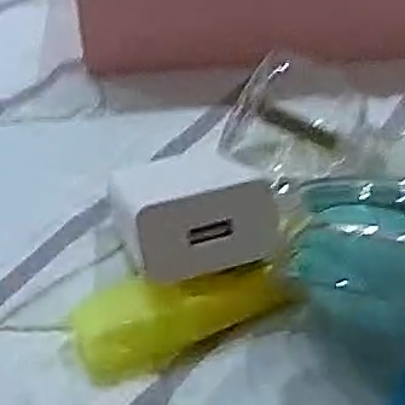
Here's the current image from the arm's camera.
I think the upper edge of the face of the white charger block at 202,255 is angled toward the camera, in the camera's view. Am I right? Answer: yes
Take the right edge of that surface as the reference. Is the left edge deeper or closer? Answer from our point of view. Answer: closer
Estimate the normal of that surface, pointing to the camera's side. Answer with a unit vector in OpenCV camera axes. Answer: [0.20, 0.08, -0.98]
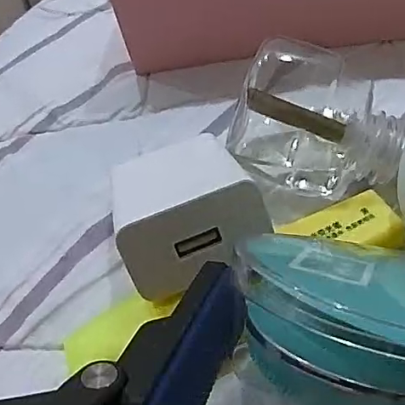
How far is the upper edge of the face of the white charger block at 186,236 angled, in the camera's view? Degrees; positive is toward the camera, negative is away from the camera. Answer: 24
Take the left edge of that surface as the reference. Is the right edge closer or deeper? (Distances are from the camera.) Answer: deeper
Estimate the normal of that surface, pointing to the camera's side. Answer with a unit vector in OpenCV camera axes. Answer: [0.17, 0.34, -0.92]
